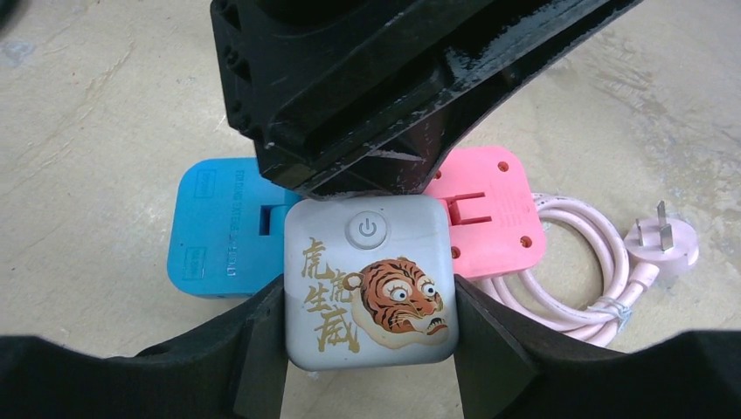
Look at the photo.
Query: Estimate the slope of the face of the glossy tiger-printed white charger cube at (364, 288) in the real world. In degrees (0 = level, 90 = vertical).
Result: 6°
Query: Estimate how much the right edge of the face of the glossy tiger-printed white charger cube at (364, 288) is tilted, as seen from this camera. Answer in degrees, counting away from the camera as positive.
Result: 1
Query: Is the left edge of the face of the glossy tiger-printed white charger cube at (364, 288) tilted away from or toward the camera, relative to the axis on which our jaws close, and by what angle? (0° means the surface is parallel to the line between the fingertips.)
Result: 3° toward
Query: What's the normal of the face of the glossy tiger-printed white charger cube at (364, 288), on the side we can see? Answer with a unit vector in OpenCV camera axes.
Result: (0.03, -0.24, -0.97)
